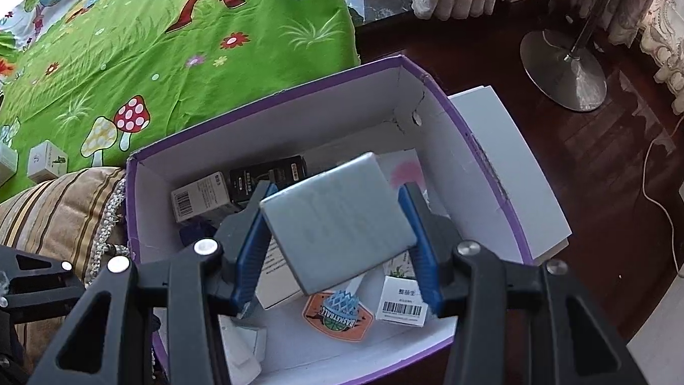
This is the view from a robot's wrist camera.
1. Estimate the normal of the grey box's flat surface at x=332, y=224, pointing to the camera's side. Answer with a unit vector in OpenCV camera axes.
[-0.02, -0.07, -1.00]
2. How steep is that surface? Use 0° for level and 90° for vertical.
15°.
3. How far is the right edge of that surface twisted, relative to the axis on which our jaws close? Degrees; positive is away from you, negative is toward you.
-2
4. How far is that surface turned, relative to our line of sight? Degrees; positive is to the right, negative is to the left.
-3
